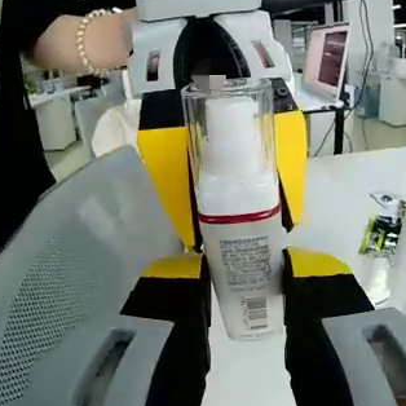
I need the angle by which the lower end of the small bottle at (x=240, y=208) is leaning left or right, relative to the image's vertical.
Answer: right by 5°
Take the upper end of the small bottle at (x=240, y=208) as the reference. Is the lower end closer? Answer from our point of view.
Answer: no
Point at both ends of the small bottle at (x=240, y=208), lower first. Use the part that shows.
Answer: (x=253, y=338) and (x=229, y=76)
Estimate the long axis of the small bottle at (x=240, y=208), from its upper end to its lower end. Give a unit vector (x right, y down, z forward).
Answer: [0.12, 0.91, 0.40]
